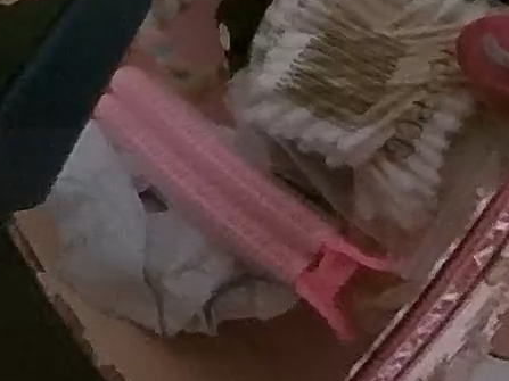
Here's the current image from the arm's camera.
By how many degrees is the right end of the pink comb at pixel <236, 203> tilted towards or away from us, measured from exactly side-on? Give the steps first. Ends: right <381, 308>; left <105, 82>
Axis, left to right (right, down, forward): (0.74, 0.64, -0.22)
Result: Towards by 14 degrees
